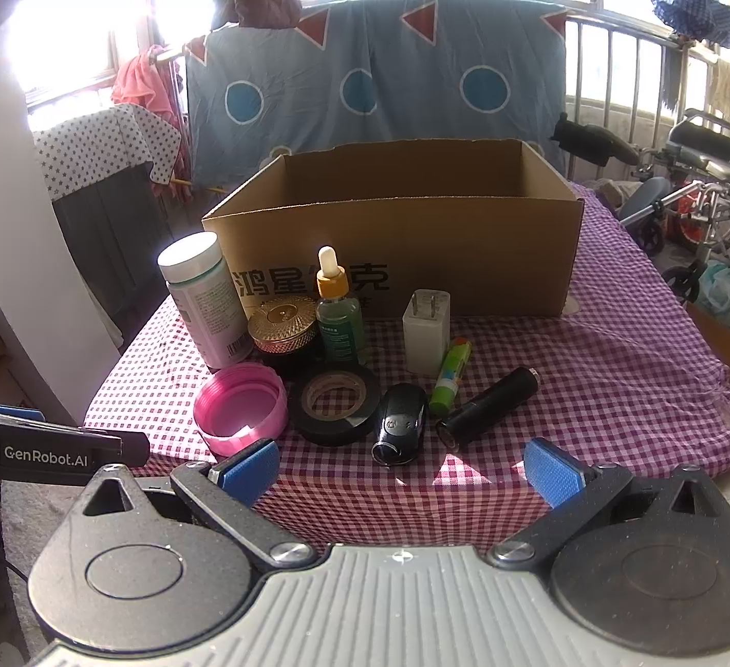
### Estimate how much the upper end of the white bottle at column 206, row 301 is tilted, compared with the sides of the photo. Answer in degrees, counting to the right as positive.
-20

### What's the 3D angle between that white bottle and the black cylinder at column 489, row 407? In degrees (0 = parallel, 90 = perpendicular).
83°

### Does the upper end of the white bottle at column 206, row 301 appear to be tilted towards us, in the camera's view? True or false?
True

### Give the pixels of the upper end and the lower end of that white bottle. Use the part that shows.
column 185, row 237 and column 231, row 365

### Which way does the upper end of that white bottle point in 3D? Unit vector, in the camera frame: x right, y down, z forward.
(-0.12, -0.81, -0.58)

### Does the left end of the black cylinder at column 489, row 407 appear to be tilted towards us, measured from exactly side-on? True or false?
True

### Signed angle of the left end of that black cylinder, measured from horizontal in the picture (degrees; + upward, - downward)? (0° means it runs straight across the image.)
-38

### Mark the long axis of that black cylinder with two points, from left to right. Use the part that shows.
column 442, row 442 and column 535, row 370

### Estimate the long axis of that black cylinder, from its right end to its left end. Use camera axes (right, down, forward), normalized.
(-0.83, 0.47, -0.29)

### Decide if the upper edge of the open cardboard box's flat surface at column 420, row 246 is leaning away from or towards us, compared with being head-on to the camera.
Towards

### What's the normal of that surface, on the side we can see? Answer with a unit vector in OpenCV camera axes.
(-0.13, 0.65, -0.75)

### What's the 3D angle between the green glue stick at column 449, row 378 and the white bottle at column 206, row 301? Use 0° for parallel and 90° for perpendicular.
81°

